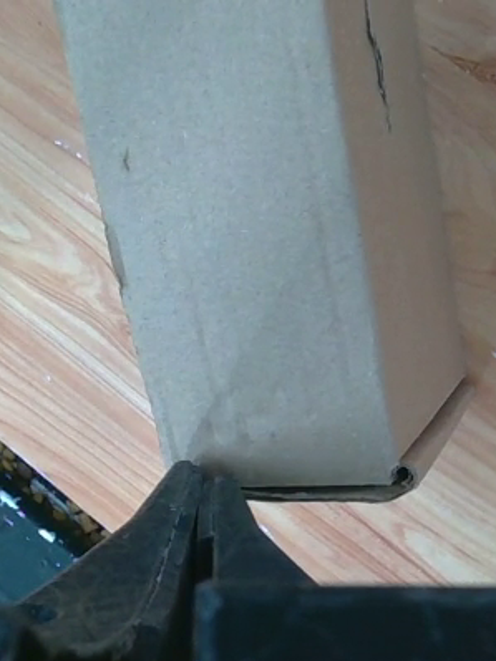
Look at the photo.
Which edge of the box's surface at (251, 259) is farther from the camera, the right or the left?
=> left
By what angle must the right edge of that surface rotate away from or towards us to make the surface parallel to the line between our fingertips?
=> turn it 21 deg away from us
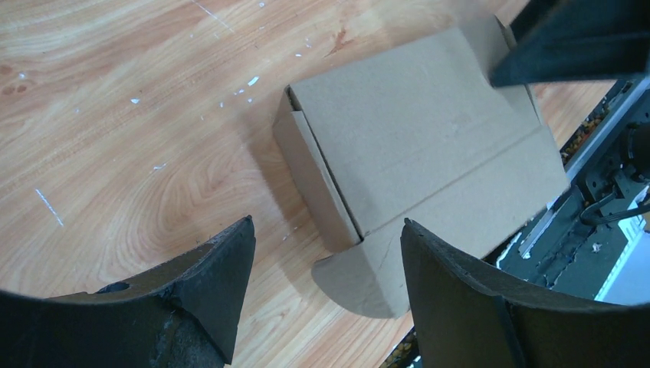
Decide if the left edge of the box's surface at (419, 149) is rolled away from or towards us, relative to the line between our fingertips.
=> towards
